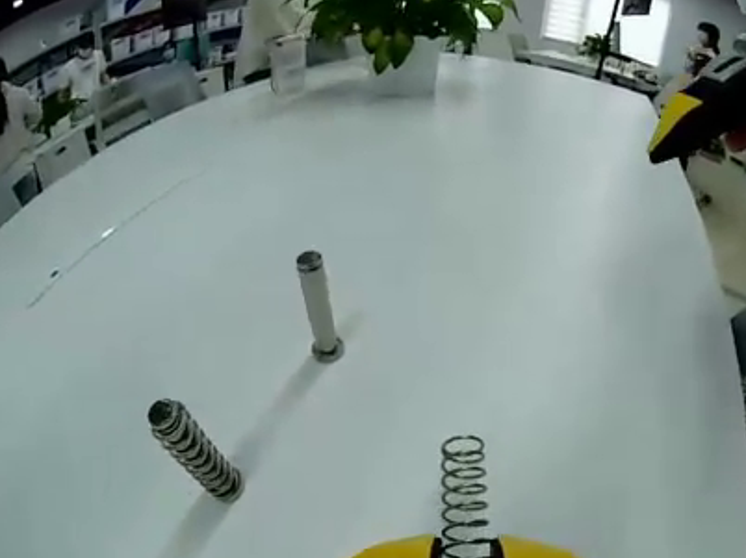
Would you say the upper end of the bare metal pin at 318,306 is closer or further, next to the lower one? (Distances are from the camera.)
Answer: Closer
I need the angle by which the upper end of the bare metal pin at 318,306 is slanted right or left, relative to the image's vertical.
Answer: 12° left
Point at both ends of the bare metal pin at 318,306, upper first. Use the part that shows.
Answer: 307,251 and 331,361
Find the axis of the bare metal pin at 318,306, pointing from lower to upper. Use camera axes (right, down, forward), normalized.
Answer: [-0.06, -0.78, -0.62]
